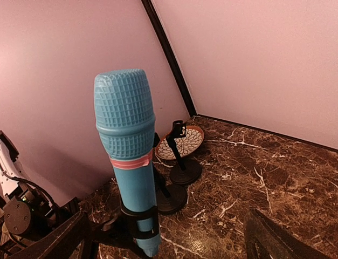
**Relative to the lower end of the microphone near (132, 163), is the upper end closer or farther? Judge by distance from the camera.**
closer

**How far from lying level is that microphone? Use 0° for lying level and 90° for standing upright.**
70°

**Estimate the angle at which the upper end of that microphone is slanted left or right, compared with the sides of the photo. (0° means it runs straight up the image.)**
left by 10°

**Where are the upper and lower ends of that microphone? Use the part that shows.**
(119, 70) and (152, 256)

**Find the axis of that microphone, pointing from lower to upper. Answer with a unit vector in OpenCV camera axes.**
[-0.03, -0.89, -0.45]

